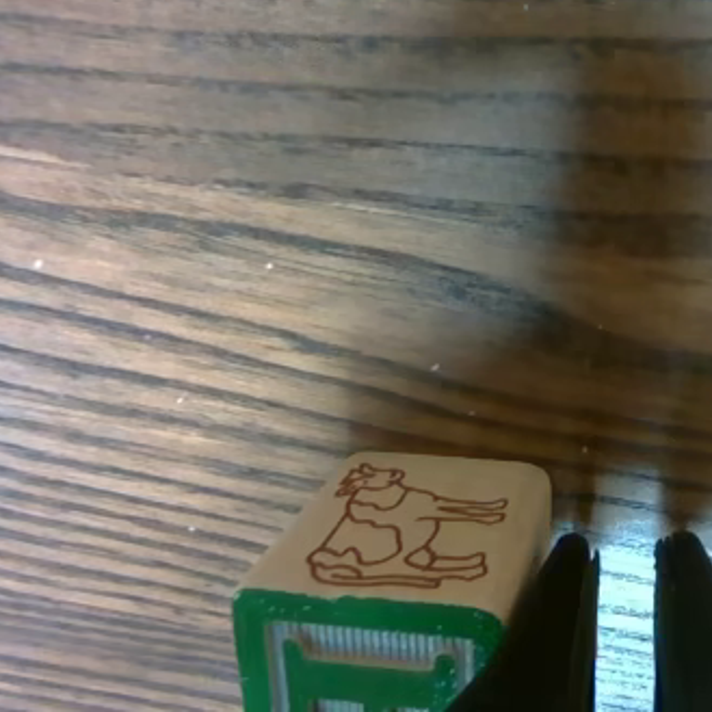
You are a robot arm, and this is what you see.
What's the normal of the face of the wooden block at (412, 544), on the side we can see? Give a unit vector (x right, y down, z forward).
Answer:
(-0.08, -0.91, -0.40)
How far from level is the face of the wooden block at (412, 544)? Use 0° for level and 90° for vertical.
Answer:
86 degrees
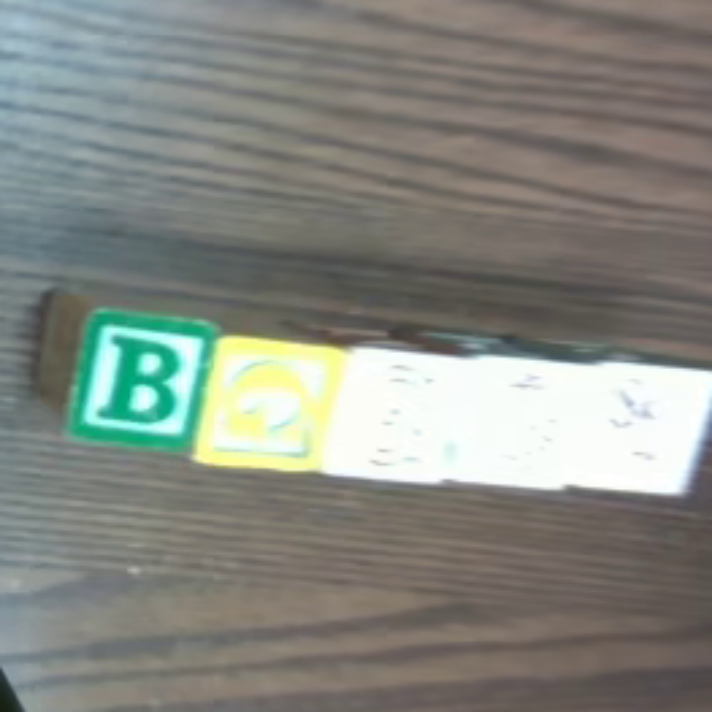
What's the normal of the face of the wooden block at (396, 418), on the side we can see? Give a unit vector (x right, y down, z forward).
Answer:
(0.52, 0.20, -0.83)
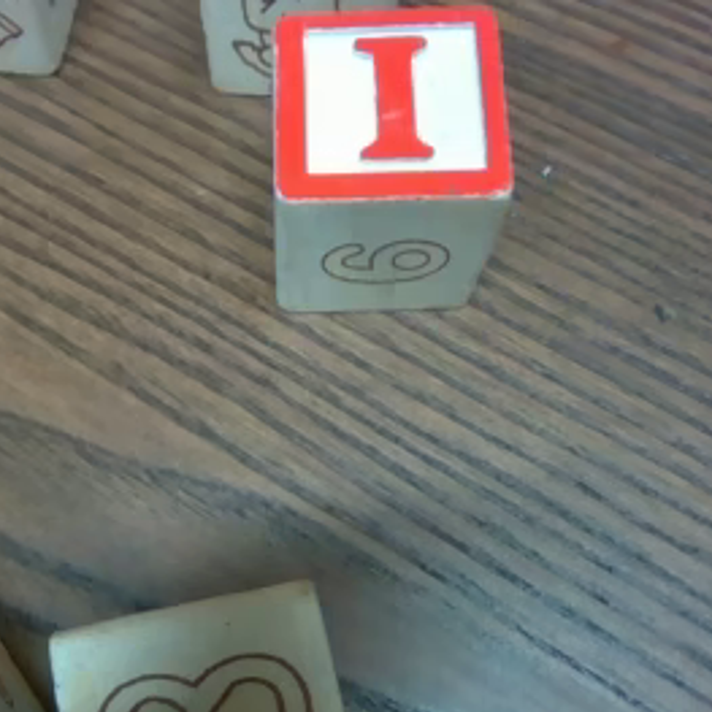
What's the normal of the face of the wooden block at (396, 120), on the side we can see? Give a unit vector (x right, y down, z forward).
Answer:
(0.12, -0.41, -0.90)
